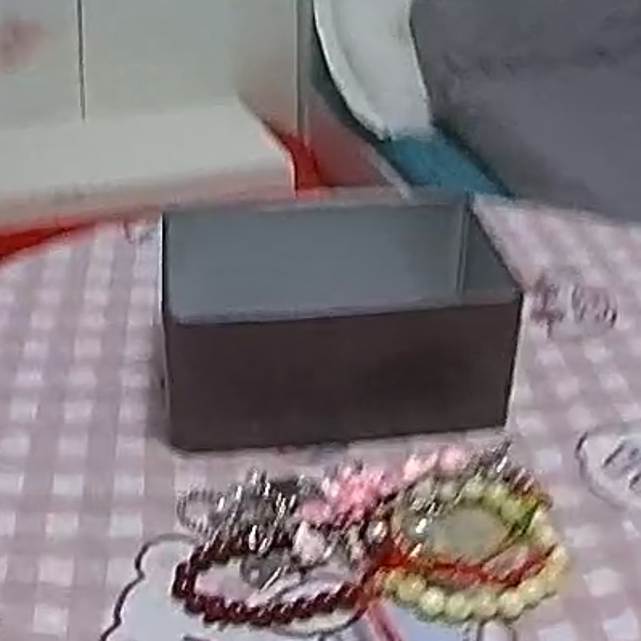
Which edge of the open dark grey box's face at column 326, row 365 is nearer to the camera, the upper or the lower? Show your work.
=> Normal (right, down, forward): [0.15, 0.53, -0.84]
Result: the upper edge
